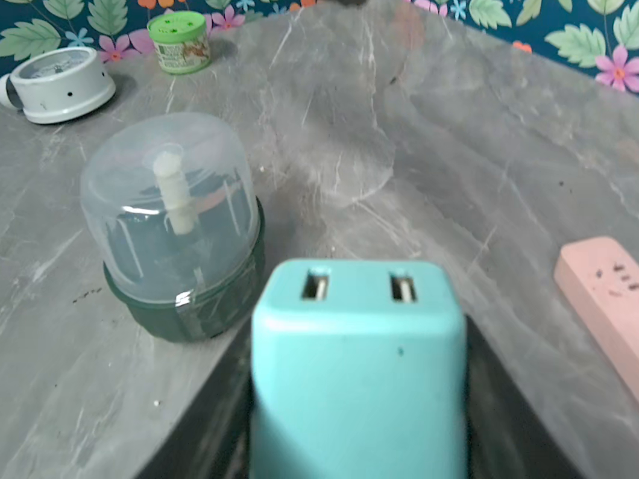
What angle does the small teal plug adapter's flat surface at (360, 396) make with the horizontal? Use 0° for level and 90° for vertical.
55 deg
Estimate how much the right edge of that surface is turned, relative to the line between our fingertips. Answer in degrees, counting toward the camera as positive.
0
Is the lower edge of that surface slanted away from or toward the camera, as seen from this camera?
away
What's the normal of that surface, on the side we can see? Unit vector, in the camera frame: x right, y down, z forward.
x=-0.07, y=0.26, z=-0.96
